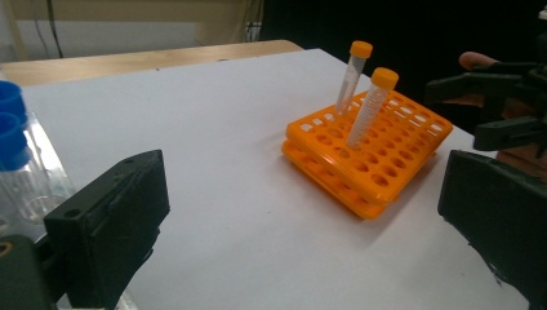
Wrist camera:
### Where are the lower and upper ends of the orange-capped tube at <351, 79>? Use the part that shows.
<339, 114> and <363, 42>

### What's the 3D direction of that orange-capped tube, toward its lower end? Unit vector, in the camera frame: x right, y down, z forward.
x=-0.15, y=0.77, z=0.61

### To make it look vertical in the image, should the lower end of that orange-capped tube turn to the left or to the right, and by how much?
turn it 19 degrees to the right

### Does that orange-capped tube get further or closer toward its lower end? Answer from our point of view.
further

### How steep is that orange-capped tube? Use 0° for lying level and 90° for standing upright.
85 degrees

